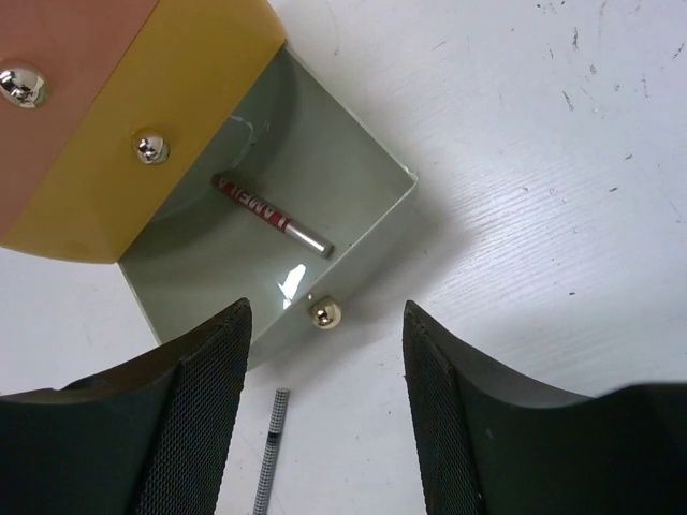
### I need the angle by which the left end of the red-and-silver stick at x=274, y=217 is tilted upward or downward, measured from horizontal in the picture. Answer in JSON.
{"direction": "up", "degrees": 32}

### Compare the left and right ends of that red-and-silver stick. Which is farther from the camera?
left

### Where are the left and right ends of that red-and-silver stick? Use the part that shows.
x=214, y=178 and x=332, y=253

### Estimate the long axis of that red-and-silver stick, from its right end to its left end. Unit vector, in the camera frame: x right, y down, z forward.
x=-0.78, y=-0.49, z=0.38

